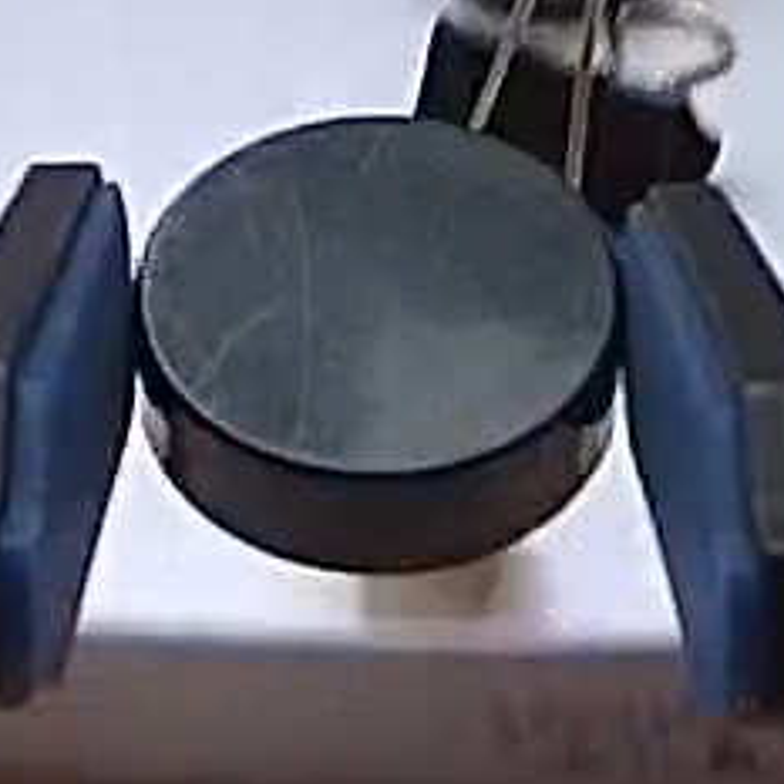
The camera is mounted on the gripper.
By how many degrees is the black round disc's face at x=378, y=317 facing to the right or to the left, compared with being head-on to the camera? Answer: 4 deg left.
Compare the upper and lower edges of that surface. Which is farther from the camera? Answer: Upper.
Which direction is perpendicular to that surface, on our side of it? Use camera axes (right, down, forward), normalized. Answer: x=-0.06, y=-0.59, z=-0.81
